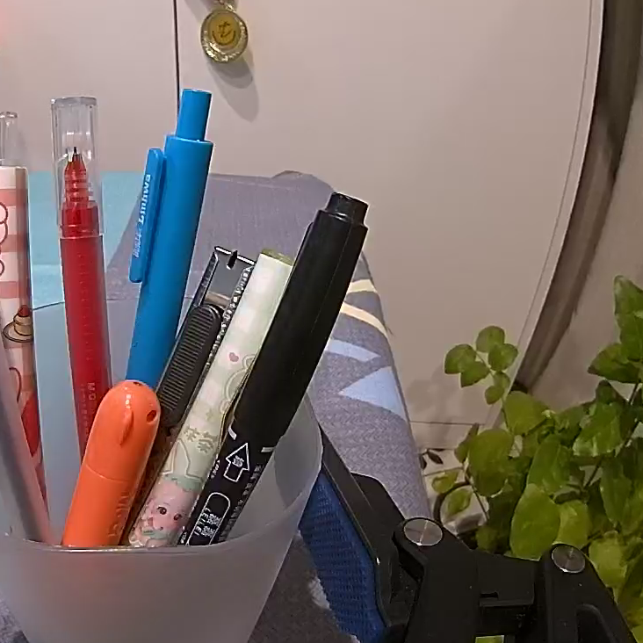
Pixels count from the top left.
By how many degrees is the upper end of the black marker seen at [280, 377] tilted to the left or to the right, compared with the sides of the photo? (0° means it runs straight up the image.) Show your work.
Ends: upper [352, 198]; lower [195, 550]
Result: Right by 24°

